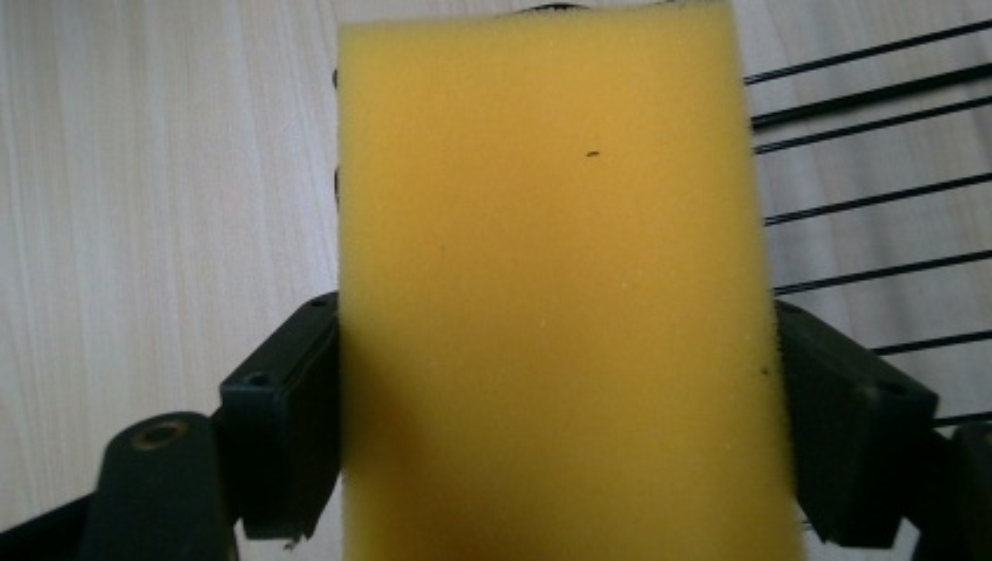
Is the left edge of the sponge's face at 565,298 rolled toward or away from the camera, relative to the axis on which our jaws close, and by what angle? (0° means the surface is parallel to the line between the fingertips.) 2 degrees away from the camera
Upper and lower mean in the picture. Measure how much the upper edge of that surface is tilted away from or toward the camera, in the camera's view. 3 degrees away from the camera
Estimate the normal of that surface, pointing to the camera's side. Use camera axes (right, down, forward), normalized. [-0.03, -0.09, -1.00]
